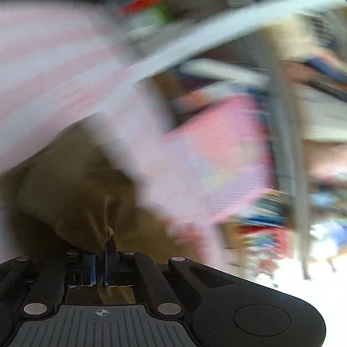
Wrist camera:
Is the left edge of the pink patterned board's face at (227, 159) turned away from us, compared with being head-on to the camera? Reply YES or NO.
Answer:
NO
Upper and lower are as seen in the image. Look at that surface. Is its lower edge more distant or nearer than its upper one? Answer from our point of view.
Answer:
More distant
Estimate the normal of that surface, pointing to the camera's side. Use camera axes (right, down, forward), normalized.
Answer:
[0.29, 0.44, -0.85]
